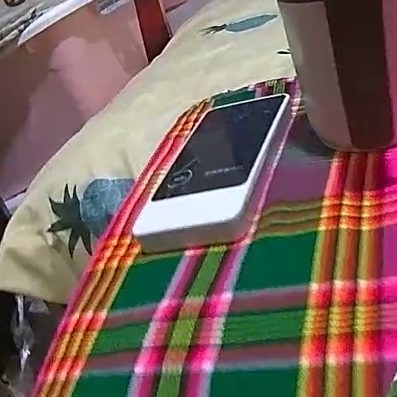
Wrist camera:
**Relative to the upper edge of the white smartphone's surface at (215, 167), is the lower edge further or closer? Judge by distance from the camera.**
Closer.

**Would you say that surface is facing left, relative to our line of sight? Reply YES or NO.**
YES

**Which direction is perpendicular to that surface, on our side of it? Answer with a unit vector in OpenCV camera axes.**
(-0.38, -0.79, -0.49)

